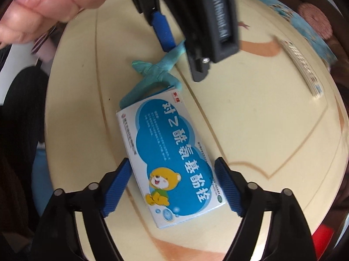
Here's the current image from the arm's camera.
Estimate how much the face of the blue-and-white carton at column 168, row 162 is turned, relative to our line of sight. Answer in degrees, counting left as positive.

4

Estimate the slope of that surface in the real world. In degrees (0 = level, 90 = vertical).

3 degrees

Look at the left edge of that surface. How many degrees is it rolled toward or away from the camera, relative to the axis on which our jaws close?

2 degrees away from the camera

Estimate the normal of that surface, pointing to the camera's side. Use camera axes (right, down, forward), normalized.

x=-0.02, y=-0.22, z=-0.98

